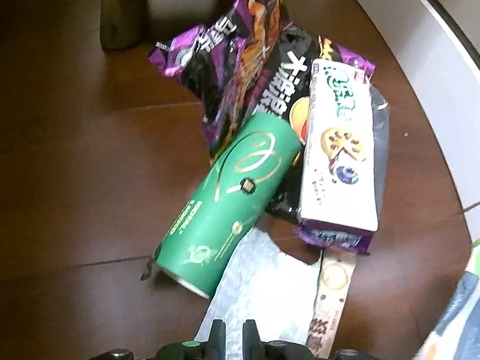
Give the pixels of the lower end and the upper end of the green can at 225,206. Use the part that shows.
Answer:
169,296 and 282,118
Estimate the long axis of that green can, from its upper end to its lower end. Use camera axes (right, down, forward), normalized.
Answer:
(-0.49, 0.75, -0.44)
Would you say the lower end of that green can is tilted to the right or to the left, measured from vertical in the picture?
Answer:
Left
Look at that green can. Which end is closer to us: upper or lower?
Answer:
Lower
